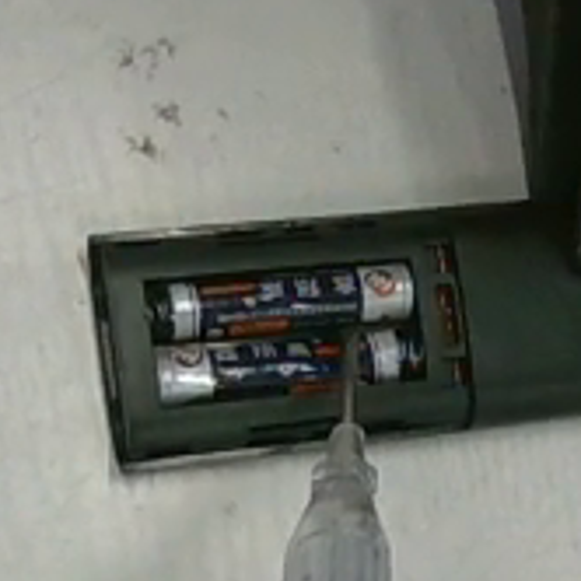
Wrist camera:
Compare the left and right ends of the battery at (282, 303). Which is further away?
right
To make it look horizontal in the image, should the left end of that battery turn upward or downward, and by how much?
turn it 6 degrees up
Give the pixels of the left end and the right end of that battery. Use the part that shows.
(148, 316) and (415, 290)
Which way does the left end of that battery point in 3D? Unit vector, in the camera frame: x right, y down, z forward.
x=-0.97, y=0.09, z=-0.24
